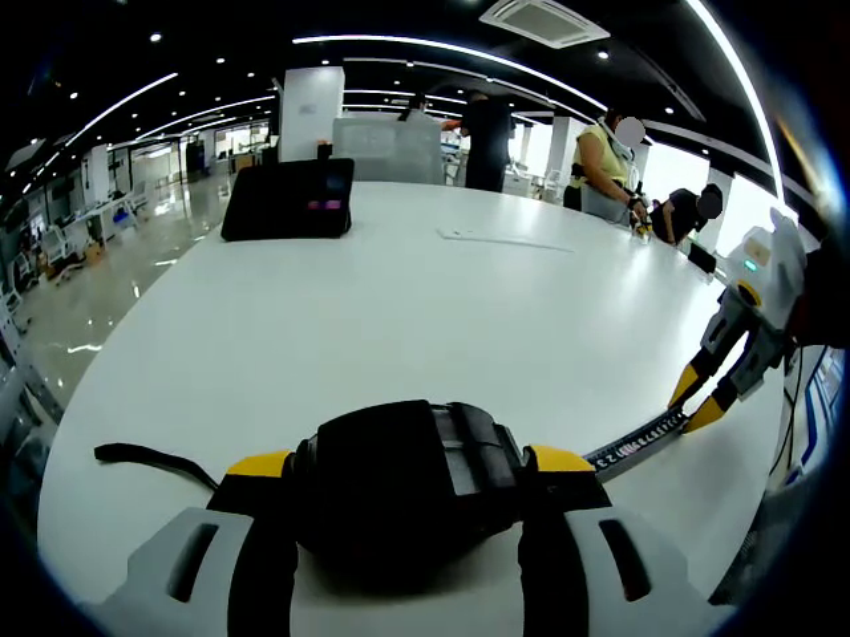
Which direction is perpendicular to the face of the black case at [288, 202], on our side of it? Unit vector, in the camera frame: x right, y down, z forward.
(0.12, -0.02, -0.99)
